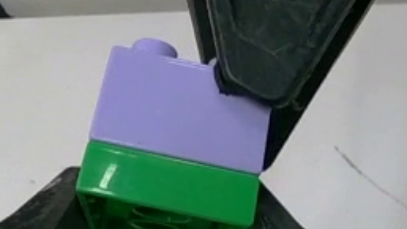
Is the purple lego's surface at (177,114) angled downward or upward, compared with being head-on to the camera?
Up
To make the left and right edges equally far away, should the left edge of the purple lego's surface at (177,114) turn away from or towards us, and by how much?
Turn it 6° away from us
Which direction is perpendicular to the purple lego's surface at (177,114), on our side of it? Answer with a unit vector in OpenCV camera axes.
(0.14, -0.28, -0.95)
